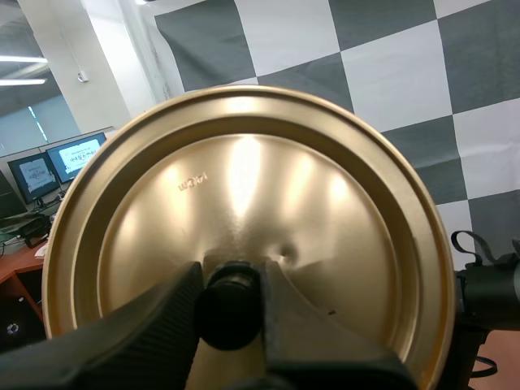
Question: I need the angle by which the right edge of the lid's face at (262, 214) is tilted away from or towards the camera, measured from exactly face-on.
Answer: Towards by 2 deg.

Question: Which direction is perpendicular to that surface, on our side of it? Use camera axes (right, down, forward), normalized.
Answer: x=-0.04, y=-0.05, z=-1.00

